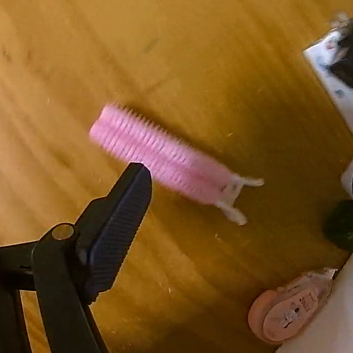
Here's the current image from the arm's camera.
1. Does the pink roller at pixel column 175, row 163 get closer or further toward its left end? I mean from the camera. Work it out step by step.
Ends: left column 98, row 115; right column 254, row 206
Axis, right to left (right, down, forward): (-0.85, -0.47, -0.22)
Result: Closer.
